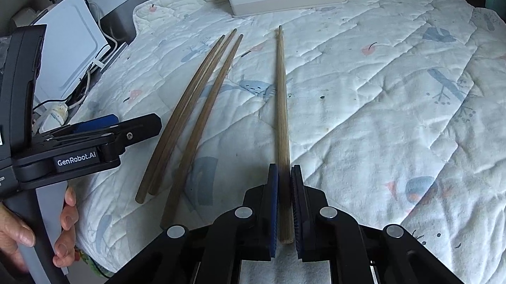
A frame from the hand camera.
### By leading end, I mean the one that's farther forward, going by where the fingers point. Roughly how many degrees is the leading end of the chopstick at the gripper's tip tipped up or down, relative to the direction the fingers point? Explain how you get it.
Ends: upper (279,26); lower (286,244)
Axis, lower to upper (right, down, forward): x=0.06, y=-0.80, z=0.59
Fingers: x=0.12, y=-0.37, z=0.92
Result: 32° up.

